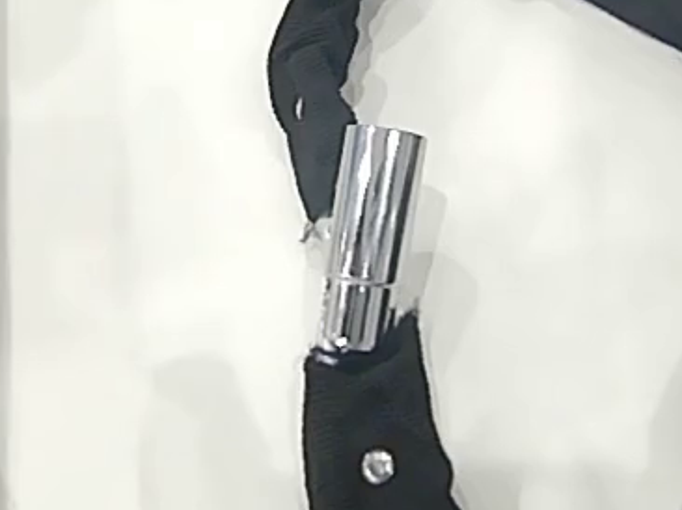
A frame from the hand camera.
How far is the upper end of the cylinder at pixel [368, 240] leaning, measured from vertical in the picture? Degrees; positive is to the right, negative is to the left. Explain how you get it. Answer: Ends: upper [383, 126]; lower [352, 355]
Result: 8
